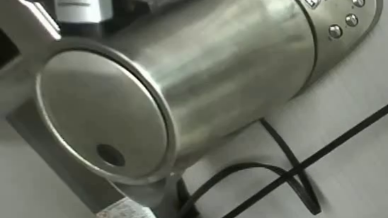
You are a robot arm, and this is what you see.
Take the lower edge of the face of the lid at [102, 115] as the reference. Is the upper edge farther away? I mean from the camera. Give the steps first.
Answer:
Normal (right, down, forward): [-0.52, 0.41, -0.75]
Result: no
